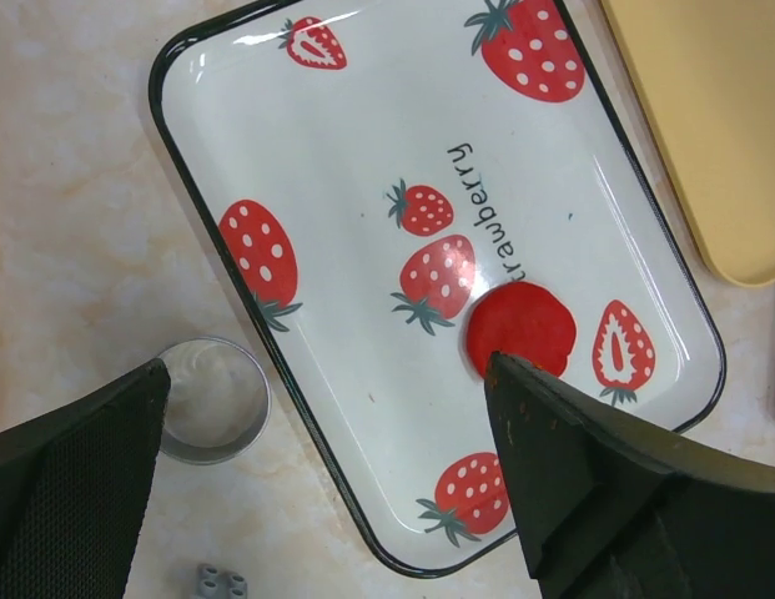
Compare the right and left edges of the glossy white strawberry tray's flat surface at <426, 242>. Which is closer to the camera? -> left
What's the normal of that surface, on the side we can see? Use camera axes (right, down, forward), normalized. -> x=0.24, y=-0.03, z=-0.97
